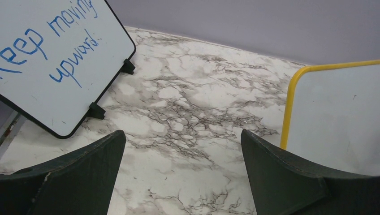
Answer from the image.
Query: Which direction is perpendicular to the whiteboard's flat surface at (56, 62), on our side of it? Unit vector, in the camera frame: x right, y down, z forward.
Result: [0.89, -0.08, -0.46]
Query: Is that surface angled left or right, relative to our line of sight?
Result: Right.
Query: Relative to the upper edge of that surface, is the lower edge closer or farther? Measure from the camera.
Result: Closer.
